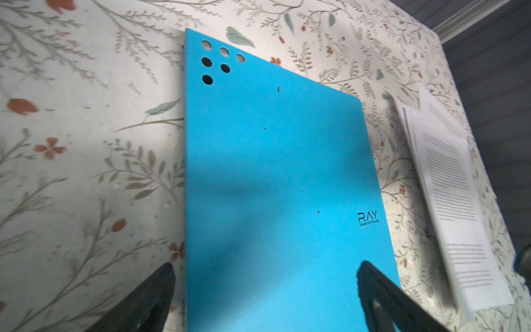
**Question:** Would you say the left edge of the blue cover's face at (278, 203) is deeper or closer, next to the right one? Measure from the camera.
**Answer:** Closer.

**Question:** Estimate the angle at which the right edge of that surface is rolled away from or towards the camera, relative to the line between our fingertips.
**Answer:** Away by 28°.

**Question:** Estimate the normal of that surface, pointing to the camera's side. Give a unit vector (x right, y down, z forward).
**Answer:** x=0.48, y=-0.23, z=-0.84

